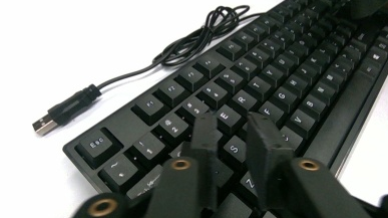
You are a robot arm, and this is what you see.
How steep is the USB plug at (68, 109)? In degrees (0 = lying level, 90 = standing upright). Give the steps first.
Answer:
Ends: right (97, 89); left (36, 131)
Axis, left to right (right, down, forward): [0.68, -0.63, 0.37]
Up: [0.02, -0.62, -0.78]
Result: 6 deg
